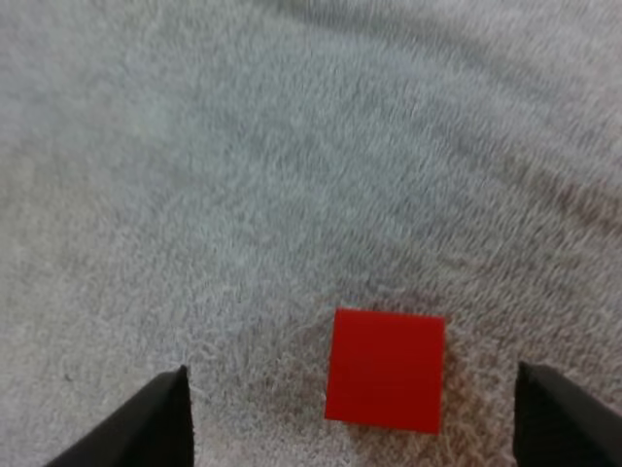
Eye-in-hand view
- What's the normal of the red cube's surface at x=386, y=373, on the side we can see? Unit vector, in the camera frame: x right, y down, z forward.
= x=-0.20, y=-0.23, z=-0.95
